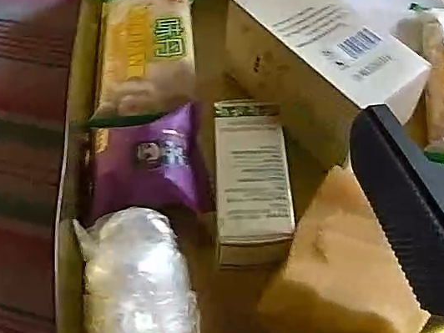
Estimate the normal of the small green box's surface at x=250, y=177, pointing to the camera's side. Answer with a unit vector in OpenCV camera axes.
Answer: (0.02, -0.54, -0.84)
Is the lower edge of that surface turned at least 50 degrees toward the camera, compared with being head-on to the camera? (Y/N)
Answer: N
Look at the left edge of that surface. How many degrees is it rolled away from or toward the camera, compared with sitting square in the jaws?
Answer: 4 degrees away from the camera
